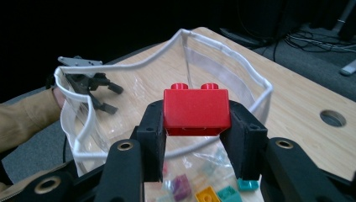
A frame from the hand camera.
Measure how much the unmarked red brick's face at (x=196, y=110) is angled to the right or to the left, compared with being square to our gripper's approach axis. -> left by 1 deg
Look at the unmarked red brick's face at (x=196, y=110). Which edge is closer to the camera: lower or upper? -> lower
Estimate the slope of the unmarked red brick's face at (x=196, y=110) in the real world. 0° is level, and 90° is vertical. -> 25 deg
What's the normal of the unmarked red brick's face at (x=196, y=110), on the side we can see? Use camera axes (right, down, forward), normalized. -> [-0.01, -0.31, -0.95]
